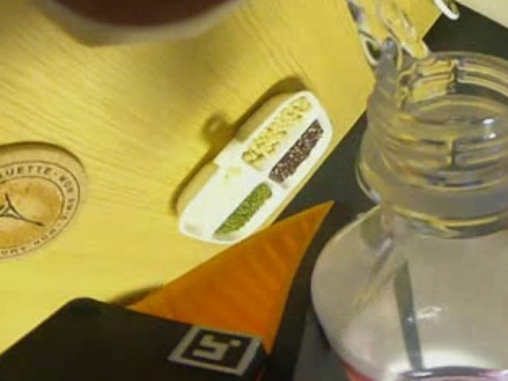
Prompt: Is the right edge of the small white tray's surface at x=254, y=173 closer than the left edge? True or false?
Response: False

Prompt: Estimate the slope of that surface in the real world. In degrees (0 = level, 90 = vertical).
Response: 6°

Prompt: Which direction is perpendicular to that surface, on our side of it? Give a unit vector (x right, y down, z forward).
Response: x=0.71, y=0.54, z=-0.45

